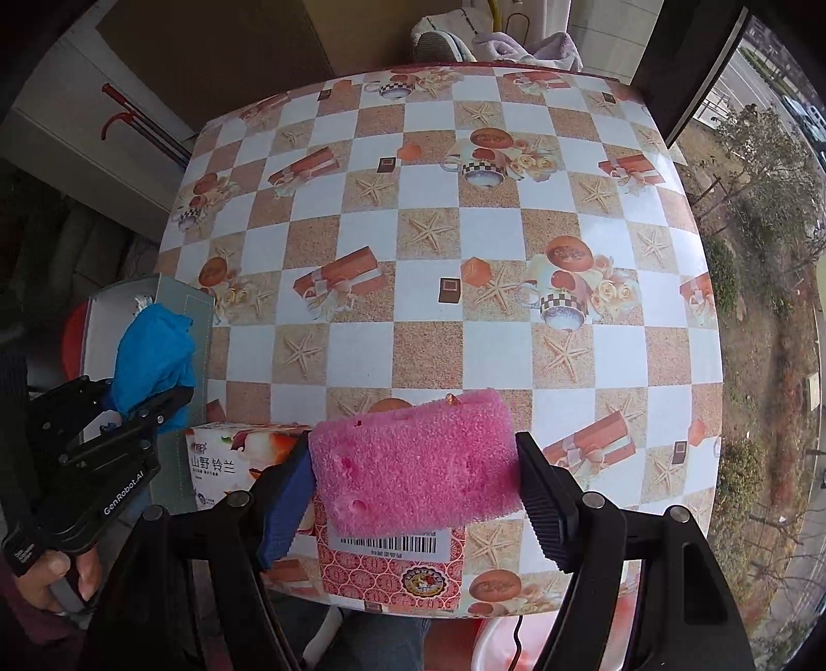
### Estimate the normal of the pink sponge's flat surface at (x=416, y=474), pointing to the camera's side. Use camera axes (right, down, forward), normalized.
[-0.04, -0.12, -0.99]

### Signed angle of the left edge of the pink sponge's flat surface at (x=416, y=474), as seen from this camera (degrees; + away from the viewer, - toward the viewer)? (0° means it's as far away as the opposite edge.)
2

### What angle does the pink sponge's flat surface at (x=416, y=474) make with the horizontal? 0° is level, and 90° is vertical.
6 deg.

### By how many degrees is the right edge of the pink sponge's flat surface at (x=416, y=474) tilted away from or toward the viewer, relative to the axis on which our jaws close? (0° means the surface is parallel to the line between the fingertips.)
Toward the viewer by 2 deg.

